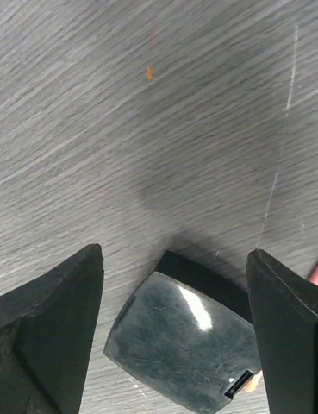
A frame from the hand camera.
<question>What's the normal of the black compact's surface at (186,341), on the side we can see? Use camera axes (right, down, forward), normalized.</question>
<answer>[-0.29, 0.36, -0.89]</answer>
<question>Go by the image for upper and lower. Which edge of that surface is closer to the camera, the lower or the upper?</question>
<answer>the upper edge</answer>
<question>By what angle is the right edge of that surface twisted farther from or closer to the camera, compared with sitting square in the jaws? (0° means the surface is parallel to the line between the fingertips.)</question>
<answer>closer to the camera by 14 degrees</answer>
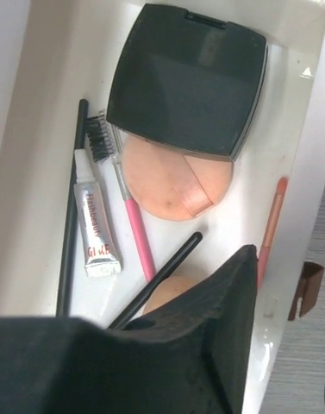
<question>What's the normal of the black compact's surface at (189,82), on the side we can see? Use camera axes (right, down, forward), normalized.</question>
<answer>[-0.35, 0.05, -0.94]</answer>
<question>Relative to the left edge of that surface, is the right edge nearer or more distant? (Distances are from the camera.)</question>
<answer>nearer</answer>
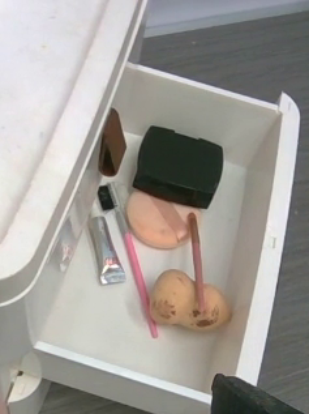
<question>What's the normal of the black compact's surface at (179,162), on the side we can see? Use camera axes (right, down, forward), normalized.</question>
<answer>[0.24, -0.64, -0.73]</answer>
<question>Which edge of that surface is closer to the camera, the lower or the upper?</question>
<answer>the lower edge</answer>
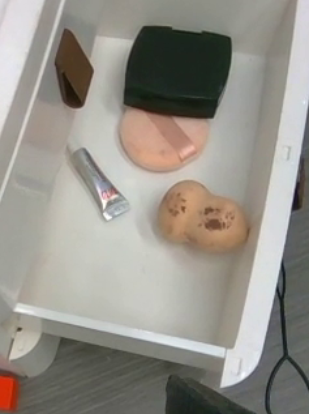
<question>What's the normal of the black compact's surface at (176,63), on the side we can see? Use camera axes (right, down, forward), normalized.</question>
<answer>[0.12, -0.54, -0.83]</answer>
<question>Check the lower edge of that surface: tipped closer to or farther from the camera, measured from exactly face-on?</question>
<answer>closer to the camera</answer>
